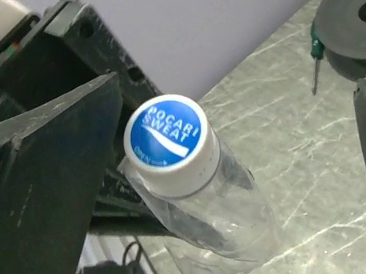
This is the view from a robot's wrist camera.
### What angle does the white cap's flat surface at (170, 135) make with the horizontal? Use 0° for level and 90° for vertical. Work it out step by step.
Normal (right, down, forward): x=-0.19, y=-0.28, z=-0.94
Up: x=-0.48, y=-0.51, z=-0.72
Result: 25 degrees

